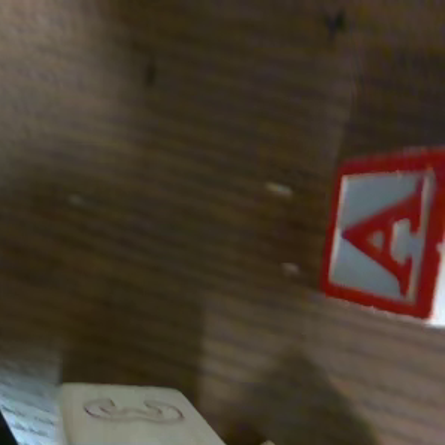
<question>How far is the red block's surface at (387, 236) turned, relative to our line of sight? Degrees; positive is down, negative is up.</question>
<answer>-7</answer>
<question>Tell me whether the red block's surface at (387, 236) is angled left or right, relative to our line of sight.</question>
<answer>left</answer>
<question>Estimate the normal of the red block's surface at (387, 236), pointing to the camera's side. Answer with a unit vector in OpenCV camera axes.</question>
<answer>(-0.92, -0.07, -0.38)</answer>
